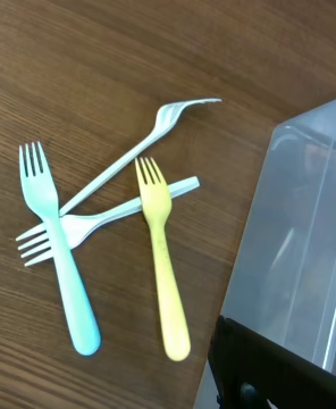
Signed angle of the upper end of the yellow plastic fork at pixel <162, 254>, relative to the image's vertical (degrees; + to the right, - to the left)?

-9

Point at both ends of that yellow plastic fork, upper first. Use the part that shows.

<147, 156> and <179, 360>

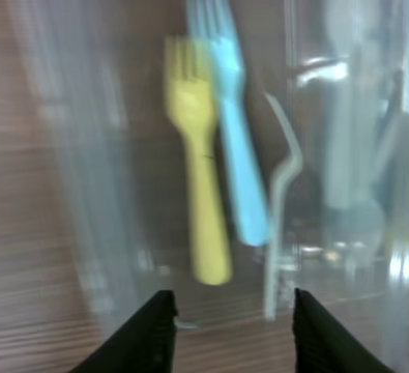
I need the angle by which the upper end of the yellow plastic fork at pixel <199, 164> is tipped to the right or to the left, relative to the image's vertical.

left by 7 degrees

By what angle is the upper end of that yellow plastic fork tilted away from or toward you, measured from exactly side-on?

toward by 19 degrees

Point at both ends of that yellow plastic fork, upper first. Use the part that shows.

<183, 37> and <215, 285>

